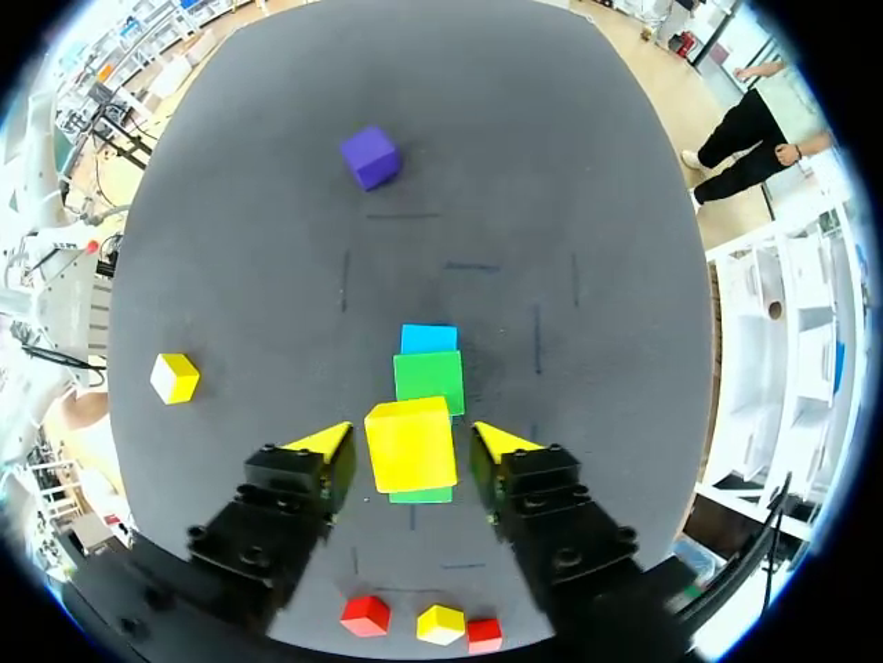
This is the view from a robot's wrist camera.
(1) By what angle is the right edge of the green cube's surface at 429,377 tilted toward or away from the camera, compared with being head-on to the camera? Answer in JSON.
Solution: {"direction": "away", "degrees": 1}
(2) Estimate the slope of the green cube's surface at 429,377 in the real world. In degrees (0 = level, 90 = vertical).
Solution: 1°.
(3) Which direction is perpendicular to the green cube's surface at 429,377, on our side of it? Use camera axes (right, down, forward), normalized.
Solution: x=0.05, y=-0.05, z=-1.00
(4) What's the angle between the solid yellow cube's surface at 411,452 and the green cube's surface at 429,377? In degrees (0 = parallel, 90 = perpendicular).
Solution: 1°.
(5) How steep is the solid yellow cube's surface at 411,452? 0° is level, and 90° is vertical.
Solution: 1°.
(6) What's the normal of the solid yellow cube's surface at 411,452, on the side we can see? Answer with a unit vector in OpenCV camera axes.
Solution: x=0.04, y=-0.04, z=-1.00
